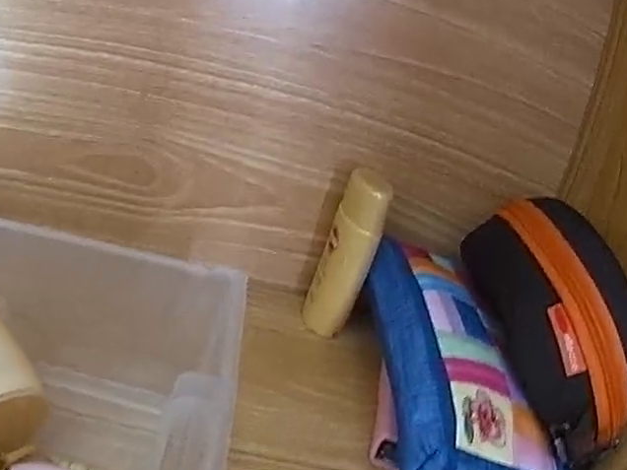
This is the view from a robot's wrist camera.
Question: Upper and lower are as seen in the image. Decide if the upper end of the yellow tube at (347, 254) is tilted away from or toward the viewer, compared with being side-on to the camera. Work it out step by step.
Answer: Ends: upper (374, 173); lower (316, 334)
Axis, lower to upper (right, down, forward): x=0.30, y=-0.87, z=-0.40
Result: toward the viewer

